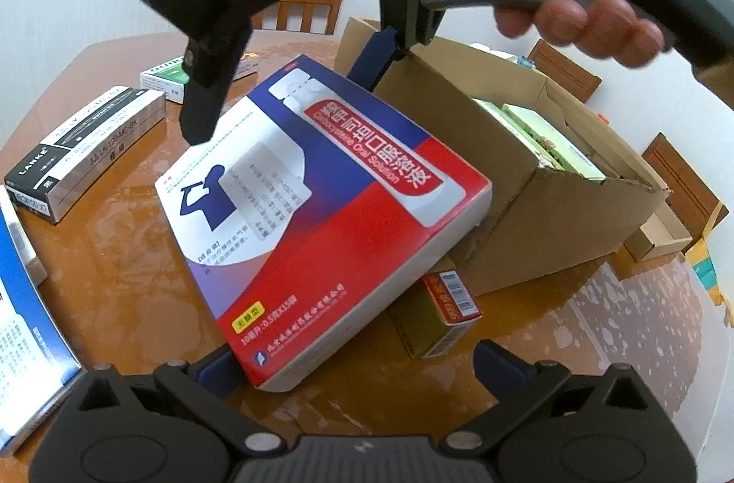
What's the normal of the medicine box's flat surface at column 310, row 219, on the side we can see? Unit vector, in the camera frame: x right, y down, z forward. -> x=-0.28, y=-0.35, z=-0.89
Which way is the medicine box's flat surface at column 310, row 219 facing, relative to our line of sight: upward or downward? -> Upward
